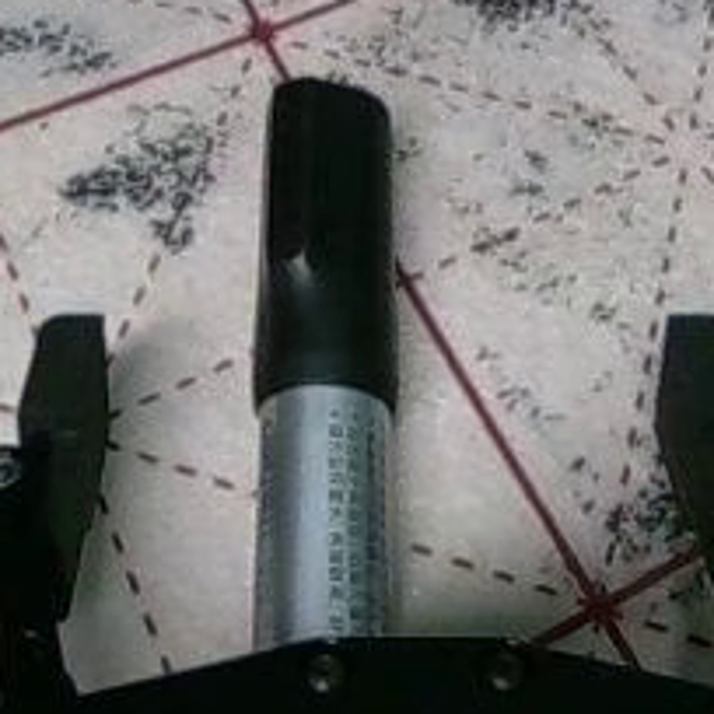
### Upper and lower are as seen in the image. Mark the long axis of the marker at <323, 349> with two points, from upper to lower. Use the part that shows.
<331, 82> and <314, 647>

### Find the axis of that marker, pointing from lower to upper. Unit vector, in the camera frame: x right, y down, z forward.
x=0.02, y=-0.93, z=0.36

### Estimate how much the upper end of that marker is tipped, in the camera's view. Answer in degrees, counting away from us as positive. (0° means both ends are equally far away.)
22

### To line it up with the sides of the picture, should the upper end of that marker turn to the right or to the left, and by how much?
Turn it 2 degrees left

